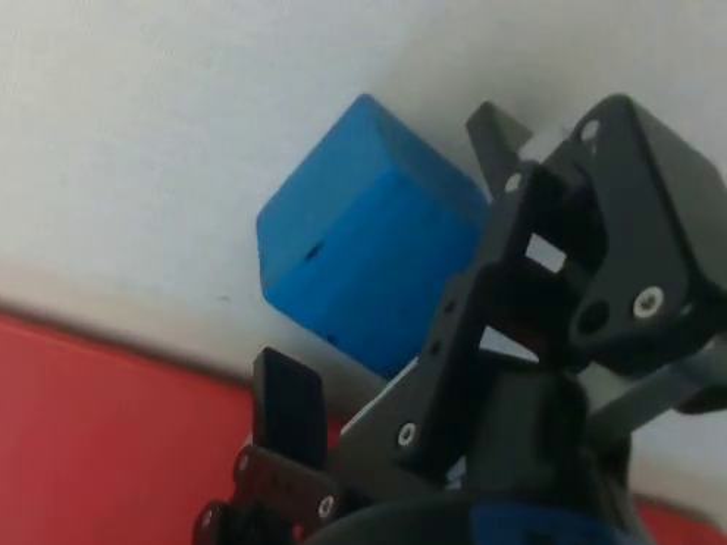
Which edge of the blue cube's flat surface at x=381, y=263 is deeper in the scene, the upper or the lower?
the lower edge
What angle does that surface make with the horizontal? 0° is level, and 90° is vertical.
4°
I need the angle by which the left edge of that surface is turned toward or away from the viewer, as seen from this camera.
6° toward the viewer
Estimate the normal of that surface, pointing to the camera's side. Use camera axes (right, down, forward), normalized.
x=0.07, y=0.52, z=-0.85
